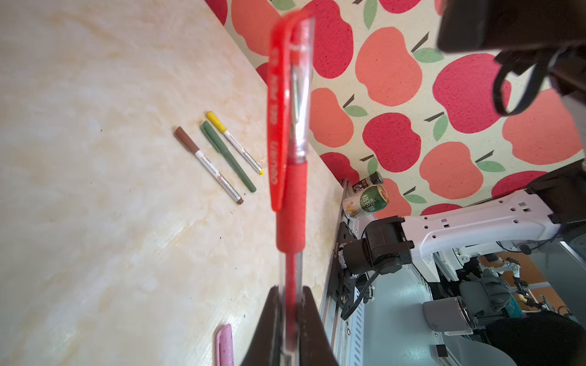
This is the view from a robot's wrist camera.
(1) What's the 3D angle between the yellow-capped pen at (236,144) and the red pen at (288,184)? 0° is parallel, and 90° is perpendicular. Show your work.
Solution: Ends: lower (262,174); upper (207,112)
Axis, upper to lower (right, down, forward): x=0.65, y=0.70, z=0.30
Other ends: upper (286,10); lower (291,364)
Other axis, lower to upper: x=-0.01, y=-0.94, z=-0.33
Result: 40°
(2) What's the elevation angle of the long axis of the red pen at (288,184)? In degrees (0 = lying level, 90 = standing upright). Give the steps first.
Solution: Ends: upper (286,10); lower (291,364)
Axis, lower to upper (right, down, forward): x=-0.01, y=-0.94, z=-0.33
Up: x=0.71, y=-0.45, z=-0.55
Result: 37°
